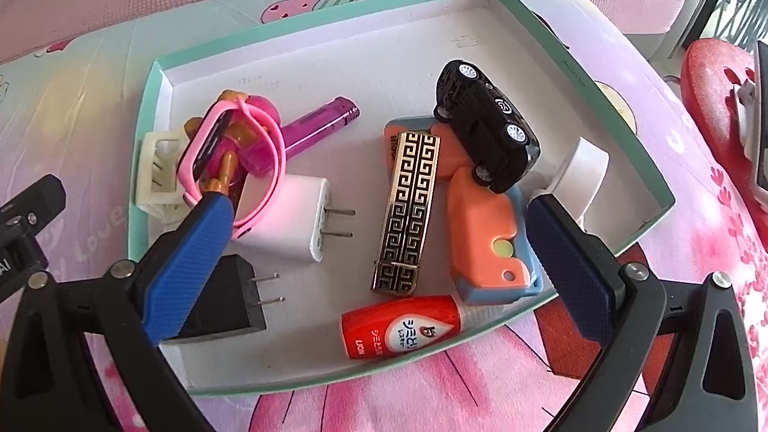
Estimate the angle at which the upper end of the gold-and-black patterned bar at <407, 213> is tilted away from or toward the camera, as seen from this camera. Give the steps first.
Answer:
Ends: upper <415, 130>; lower <397, 295>
Axis, lower to upper (right, down, forward): x=0.11, y=-0.99, z=0.02
Result: 2 degrees away from the camera.
